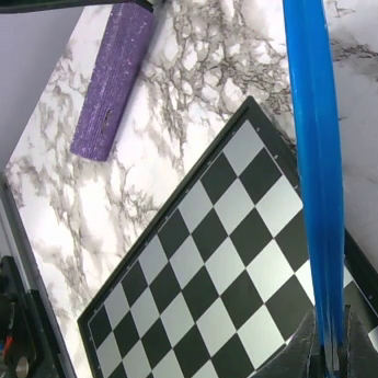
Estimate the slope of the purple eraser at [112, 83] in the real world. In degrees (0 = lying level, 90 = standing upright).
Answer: 2°
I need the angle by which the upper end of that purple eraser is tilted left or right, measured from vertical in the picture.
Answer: 18° right
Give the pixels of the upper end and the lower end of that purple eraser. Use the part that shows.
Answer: [138, 3] and [87, 158]
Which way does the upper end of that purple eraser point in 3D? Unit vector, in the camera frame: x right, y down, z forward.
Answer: x=0.35, y=-0.92, z=-0.15
